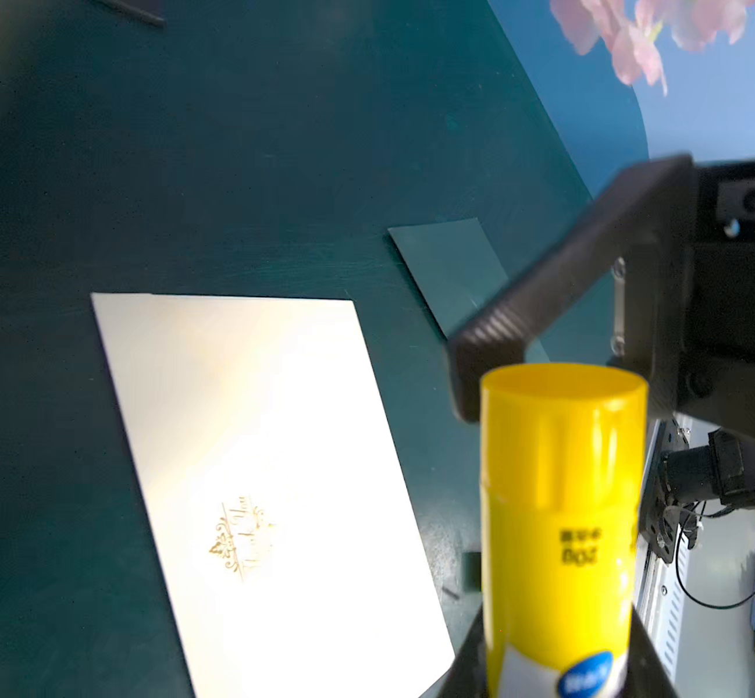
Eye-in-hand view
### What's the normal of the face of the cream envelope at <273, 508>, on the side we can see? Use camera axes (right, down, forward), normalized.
x=0.44, y=-0.32, z=-0.84

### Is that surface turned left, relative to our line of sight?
no

